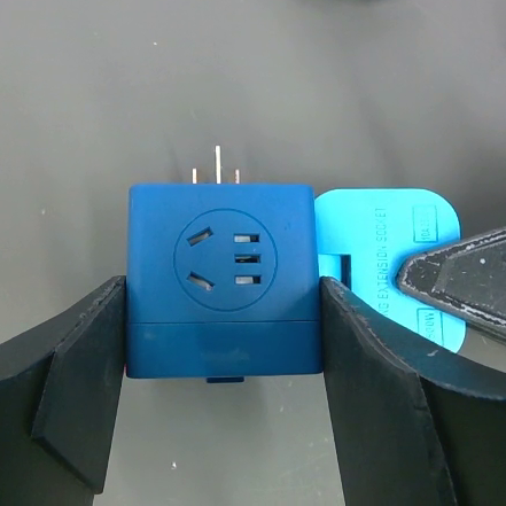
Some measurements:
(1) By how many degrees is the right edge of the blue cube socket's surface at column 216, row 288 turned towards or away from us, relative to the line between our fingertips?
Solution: Away from us by 4 degrees.
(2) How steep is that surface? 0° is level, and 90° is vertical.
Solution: 3 degrees.
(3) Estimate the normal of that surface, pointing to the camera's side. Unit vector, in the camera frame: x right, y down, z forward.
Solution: (0.12, -0.12, -0.99)
